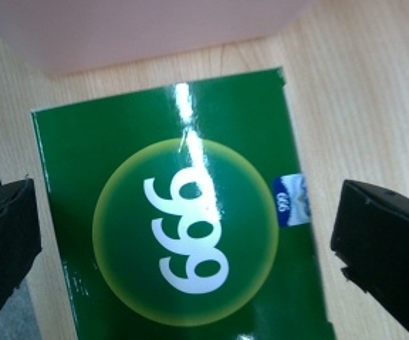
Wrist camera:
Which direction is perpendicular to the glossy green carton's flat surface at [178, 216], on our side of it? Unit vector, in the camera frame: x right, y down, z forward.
[0.19, -0.01, -0.98]
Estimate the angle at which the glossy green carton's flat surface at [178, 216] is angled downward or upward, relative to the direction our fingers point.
up by 19 deg
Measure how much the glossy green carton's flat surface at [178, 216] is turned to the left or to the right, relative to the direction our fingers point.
right by 2 deg
